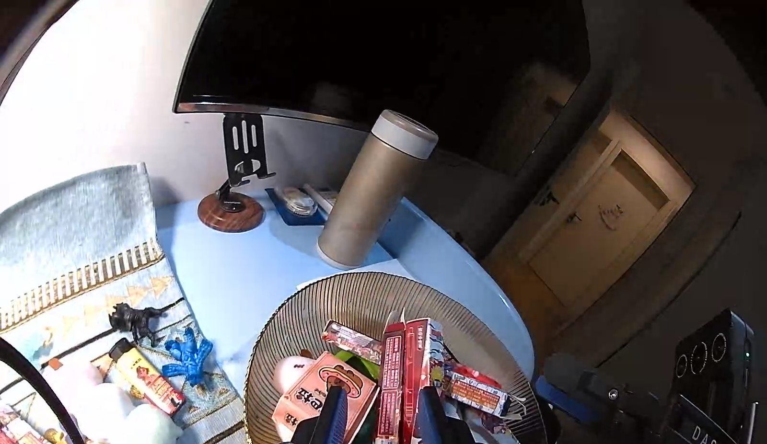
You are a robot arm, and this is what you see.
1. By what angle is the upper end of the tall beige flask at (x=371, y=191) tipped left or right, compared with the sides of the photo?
right by 29°
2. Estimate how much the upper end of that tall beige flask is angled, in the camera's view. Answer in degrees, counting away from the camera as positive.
-22
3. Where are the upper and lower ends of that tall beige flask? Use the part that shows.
(x=414, y=120) and (x=332, y=266)
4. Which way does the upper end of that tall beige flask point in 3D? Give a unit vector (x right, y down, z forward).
[0.47, -0.78, -0.41]
